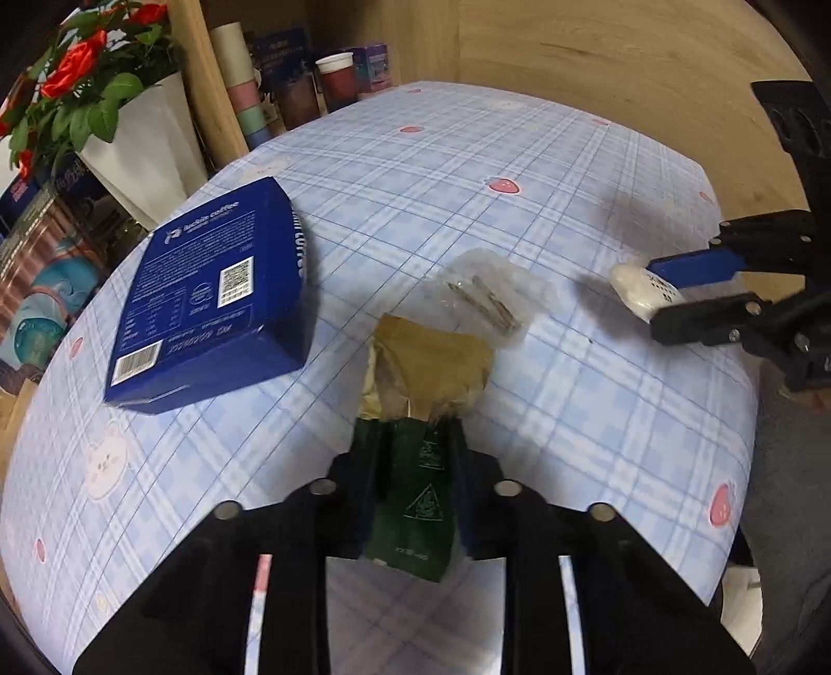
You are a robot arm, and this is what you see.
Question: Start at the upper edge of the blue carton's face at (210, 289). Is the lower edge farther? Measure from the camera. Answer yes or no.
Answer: no

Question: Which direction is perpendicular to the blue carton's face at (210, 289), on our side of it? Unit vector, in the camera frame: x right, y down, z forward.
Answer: (-0.03, -0.52, -0.85)

